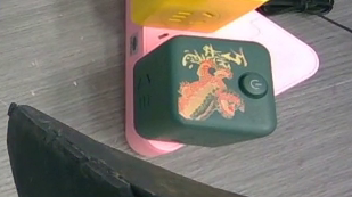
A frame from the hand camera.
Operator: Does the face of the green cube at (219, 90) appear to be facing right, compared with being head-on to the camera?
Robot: Yes
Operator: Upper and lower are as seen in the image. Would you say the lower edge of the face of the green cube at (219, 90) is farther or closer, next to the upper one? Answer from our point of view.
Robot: Closer
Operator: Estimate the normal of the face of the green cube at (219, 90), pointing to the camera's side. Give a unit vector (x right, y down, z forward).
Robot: (0.43, -0.22, -0.87)
